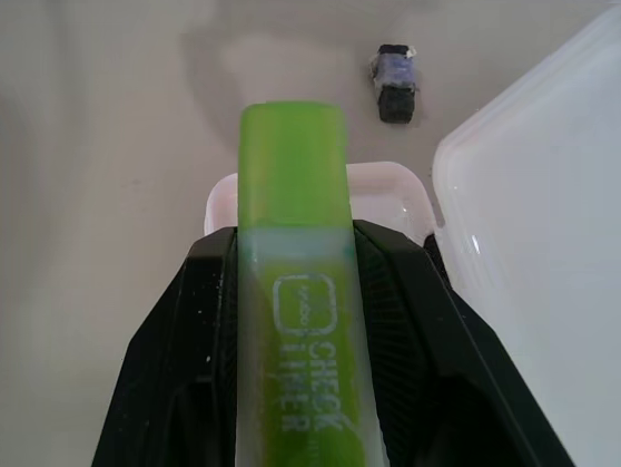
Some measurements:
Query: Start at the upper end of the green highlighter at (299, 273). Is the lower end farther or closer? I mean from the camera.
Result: Closer
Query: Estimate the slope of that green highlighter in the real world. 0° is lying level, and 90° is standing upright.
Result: 5°
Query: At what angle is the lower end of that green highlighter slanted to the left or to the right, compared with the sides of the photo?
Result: Right by 2°
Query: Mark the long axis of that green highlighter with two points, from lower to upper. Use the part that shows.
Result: (306, 466) and (294, 101)
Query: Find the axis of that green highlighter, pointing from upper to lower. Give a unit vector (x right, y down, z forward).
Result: [0.04, 0.89, -0.44]
